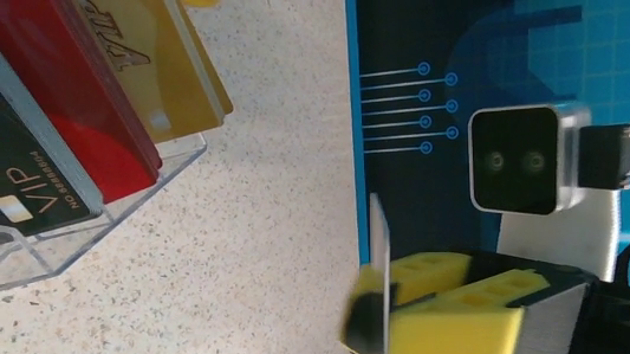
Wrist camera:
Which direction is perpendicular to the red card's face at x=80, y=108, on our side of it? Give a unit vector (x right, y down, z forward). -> (0.38, 0.35, -0.85)
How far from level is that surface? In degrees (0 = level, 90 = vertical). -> 48°
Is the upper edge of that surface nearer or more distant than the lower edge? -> nearer
